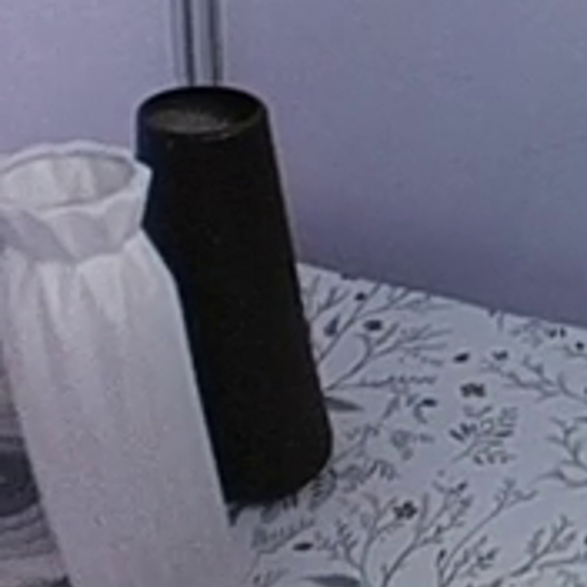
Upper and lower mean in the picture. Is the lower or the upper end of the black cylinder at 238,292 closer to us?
Upper
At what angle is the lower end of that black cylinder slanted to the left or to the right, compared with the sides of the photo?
13° right
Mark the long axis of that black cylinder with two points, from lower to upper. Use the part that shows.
293,495 and 201,86
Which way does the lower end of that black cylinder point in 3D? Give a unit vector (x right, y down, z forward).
(0.16, 0.88, 0.44)
